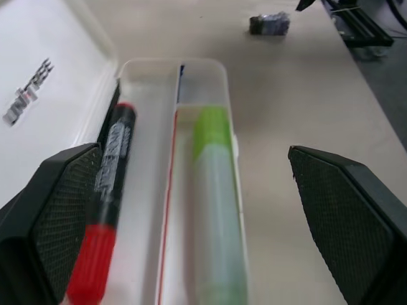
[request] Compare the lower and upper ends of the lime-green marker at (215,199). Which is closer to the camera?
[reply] The lower end.
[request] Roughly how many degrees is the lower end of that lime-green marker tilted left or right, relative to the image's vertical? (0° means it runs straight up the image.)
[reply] Right by 4°.
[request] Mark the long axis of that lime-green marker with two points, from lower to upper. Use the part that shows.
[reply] (223,304) and (208,107)
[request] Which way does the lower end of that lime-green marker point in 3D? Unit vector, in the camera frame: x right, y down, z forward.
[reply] x=0.04, y=0.83, z=-0.56
